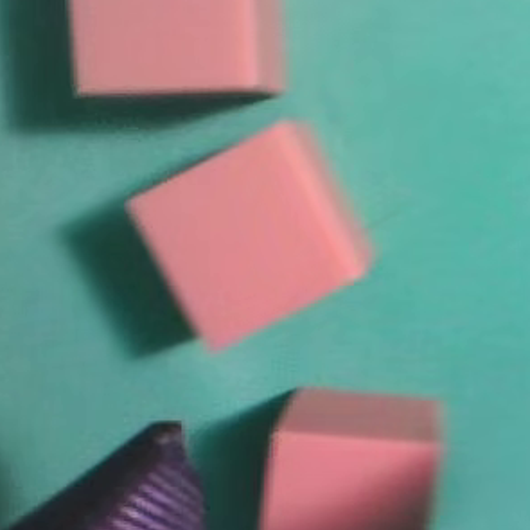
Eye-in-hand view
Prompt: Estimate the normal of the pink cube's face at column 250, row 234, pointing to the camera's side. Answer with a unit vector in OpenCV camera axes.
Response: (-0.19, 0.18, -0.97)

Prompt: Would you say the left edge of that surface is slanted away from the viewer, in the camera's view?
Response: yes

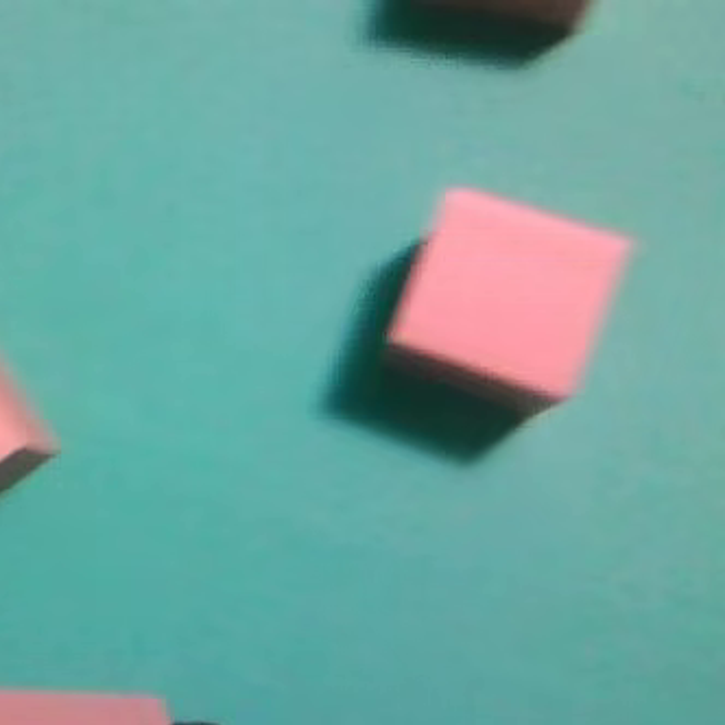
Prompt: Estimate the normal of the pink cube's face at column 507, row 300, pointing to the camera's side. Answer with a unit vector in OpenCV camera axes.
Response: (-0.01, -0.05, -1.00)

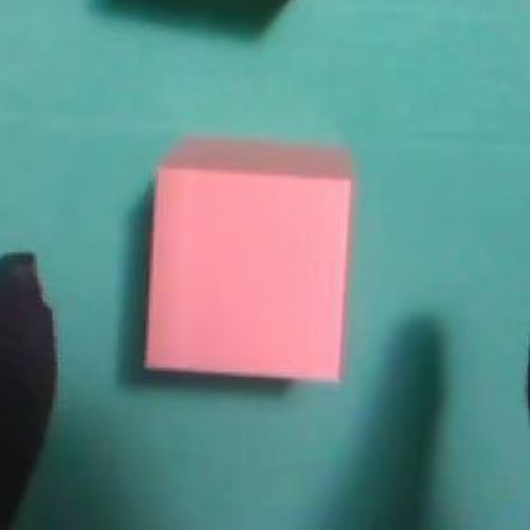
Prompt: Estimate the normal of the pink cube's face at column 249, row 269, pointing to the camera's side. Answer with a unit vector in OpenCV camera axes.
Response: (-0.07, 0.28, -0.96)

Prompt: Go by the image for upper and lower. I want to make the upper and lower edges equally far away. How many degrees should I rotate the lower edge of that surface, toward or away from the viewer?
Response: turn it toward the viewer by 17°

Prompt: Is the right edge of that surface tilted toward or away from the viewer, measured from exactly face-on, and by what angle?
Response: toward the viewer by 5°

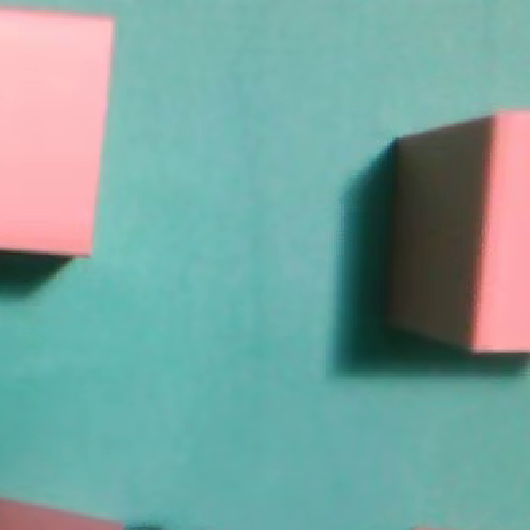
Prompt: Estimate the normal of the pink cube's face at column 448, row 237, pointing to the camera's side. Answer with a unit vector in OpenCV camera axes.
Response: (-0.96, -0.02, -0.28)

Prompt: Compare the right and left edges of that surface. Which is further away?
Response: the left edge

